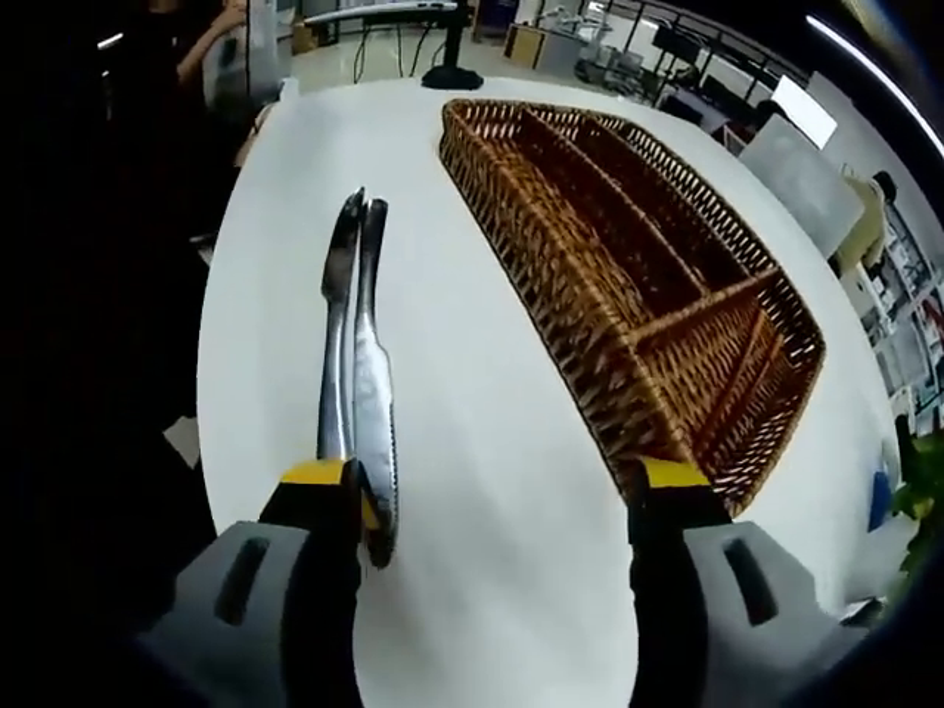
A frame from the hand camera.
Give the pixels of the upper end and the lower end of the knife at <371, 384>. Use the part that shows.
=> <372, 199> and <398, 565>
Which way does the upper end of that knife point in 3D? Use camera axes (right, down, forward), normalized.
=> x=-0.19, y=-0.89, z=0.41
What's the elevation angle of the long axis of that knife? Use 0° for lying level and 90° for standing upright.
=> 0°.
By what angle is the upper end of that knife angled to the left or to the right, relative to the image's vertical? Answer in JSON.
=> {"direction": "left", "degrees": 4}
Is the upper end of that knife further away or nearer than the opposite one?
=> Further away.
